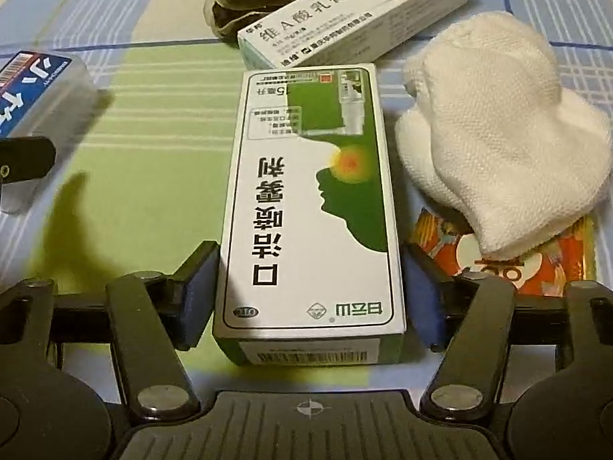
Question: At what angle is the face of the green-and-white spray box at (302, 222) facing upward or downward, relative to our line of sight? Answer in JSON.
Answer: {"direction": "up", "degrees": 32}

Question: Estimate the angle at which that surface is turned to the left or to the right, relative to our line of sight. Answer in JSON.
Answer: {"direction": "left", "degrees": 7}

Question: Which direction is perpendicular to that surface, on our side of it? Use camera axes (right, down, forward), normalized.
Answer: x=-0.09, y=-0.51, z=-0.86

